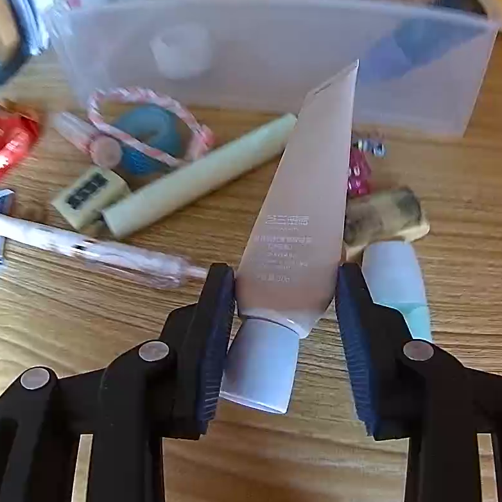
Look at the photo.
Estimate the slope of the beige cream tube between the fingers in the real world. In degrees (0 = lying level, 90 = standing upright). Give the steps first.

Ends: upper (343,59); lower (250,407)
Axis, lower to upper (right, down, forward): [0.29, -0.85, 0.45]
Up: [-0.14, -0.53, -0.84]
Result: 2 degrees

